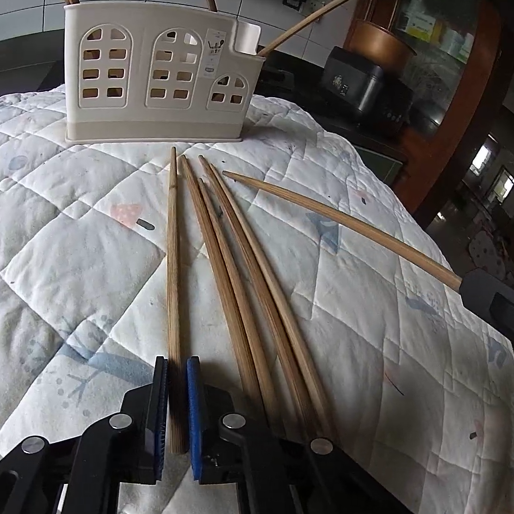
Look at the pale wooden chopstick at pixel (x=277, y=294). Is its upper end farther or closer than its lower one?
Farther
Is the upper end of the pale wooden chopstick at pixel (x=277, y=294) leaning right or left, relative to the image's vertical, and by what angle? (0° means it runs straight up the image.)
Left by 25°
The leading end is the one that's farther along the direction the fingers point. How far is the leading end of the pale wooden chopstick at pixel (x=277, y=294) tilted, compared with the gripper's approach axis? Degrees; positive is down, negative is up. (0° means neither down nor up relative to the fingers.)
-41
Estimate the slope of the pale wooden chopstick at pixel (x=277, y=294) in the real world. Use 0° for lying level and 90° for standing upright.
1°
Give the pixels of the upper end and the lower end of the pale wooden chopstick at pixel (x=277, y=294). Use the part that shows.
(x=203, y=154) and (x=333, y=441)
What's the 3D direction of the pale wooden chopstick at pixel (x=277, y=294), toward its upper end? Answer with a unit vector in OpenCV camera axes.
[-0.36, -0.74, 0.57]
